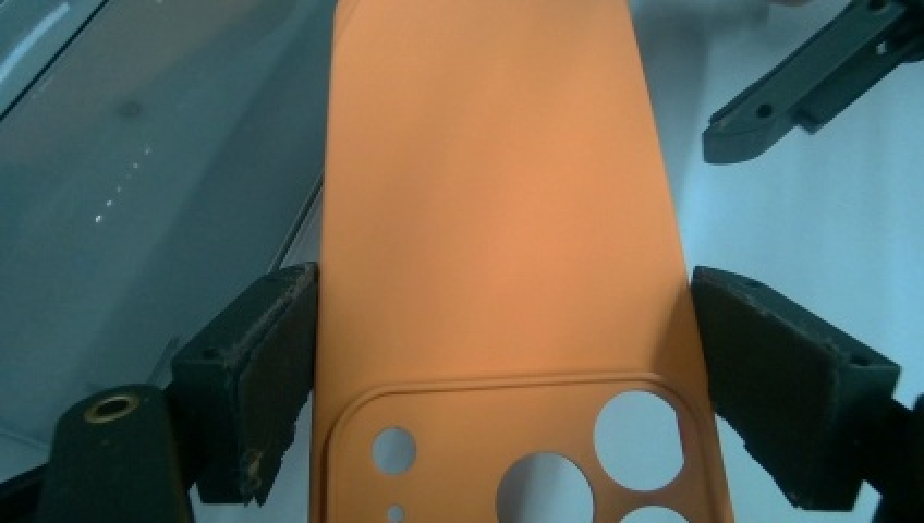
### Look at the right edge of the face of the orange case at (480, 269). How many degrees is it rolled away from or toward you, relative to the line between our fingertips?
1° away

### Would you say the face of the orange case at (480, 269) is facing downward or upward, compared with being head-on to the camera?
Up

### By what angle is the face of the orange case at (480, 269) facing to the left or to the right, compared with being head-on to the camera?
3° right

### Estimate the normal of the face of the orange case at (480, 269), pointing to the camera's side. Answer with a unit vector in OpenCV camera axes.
[0.01, -0.36, -0.93]

